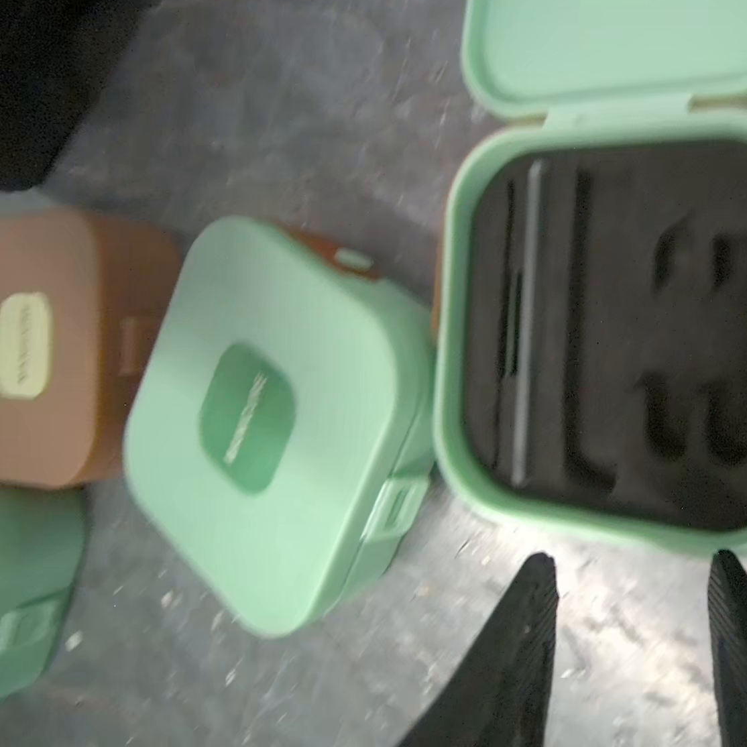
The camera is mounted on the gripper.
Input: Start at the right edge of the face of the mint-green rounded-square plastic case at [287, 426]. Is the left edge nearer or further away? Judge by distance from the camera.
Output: further away
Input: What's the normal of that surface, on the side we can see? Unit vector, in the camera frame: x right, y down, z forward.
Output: (-0.72, 0.01, -0.69)
